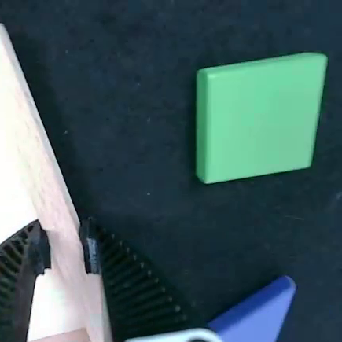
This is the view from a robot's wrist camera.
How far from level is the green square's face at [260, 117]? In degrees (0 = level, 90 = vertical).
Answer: 2 degrees
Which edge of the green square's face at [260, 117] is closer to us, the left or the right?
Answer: the left edge
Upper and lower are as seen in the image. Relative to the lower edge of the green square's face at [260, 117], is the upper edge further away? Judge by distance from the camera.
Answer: no
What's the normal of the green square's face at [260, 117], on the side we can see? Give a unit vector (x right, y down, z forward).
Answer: (0.25, 0.38, -0.89)
